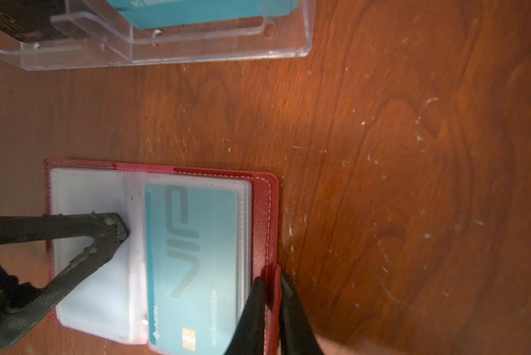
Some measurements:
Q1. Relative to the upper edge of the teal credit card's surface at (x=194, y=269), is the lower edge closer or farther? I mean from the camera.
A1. Farther

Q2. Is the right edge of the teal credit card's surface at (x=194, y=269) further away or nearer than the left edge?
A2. Nearer

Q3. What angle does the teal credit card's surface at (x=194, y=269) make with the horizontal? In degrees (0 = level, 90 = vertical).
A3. 1°

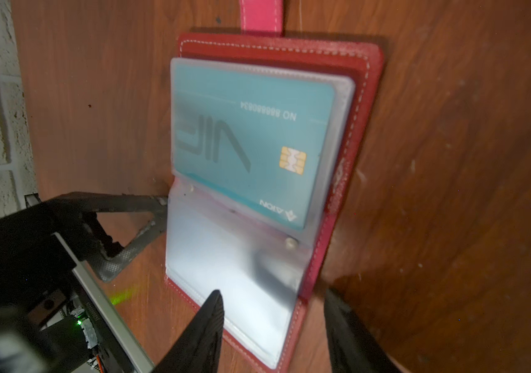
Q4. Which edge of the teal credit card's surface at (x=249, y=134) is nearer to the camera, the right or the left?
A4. The right edge

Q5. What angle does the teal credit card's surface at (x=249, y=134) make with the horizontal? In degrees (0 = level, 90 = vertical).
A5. 1°

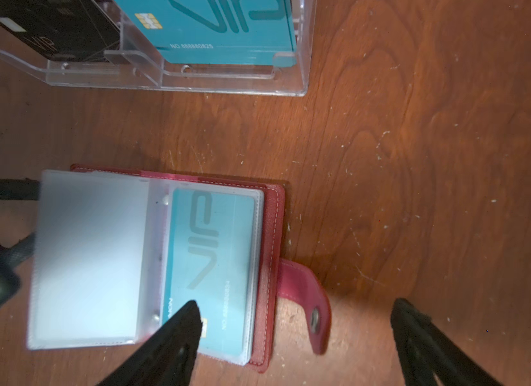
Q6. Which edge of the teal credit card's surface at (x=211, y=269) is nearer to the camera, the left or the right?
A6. The right edge

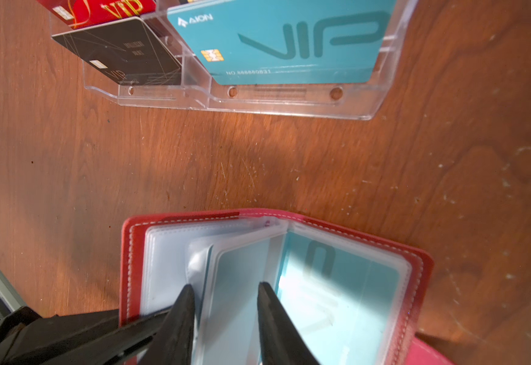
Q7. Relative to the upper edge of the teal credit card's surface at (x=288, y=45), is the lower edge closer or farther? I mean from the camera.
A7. Farther

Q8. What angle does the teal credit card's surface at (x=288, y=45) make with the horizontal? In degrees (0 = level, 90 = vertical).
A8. 76°

